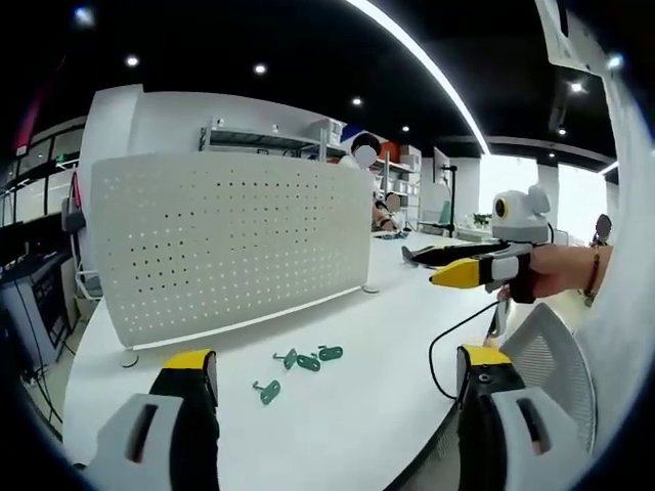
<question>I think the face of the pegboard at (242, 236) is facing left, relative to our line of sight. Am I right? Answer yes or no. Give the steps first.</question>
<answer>Normal (right, down, forward): (0.64, 0.18, -0.75)
Result: No</answer>
